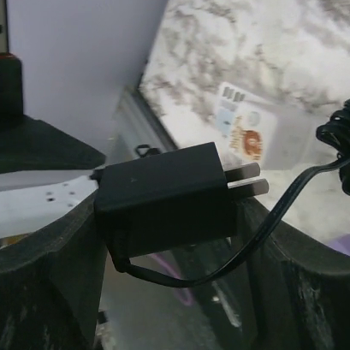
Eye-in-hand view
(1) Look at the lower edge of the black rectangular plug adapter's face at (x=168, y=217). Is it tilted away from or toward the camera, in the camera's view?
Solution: Away from the camera
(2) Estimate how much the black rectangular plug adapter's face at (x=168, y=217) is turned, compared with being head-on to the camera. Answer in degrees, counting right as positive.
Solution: 3
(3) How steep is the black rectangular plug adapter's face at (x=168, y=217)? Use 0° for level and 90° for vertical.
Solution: 64°
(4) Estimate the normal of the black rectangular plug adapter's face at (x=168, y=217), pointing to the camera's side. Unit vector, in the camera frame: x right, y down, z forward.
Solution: [0.05, 0.58, -0.81]
